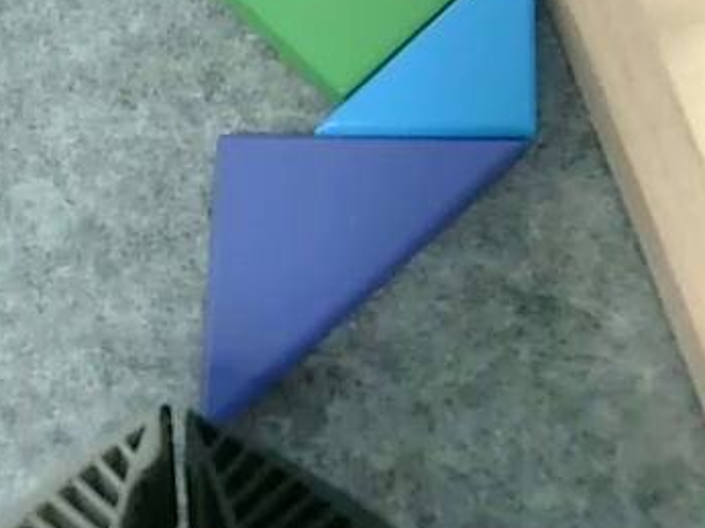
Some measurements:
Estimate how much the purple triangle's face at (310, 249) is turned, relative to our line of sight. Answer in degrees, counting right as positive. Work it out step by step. Normal (right, down, forward): [0.00, -0.24, -0.97]
Result: -3
